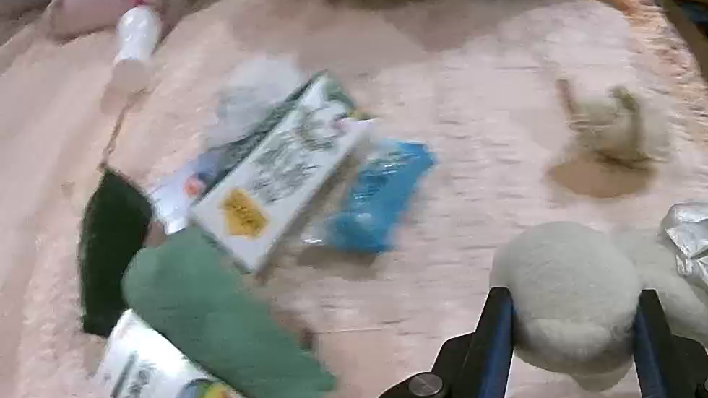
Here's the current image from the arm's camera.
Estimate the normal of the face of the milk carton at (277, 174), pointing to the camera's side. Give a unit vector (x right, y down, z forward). [0.36, -0.23, -0.90]
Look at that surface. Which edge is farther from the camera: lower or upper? The upper edge.
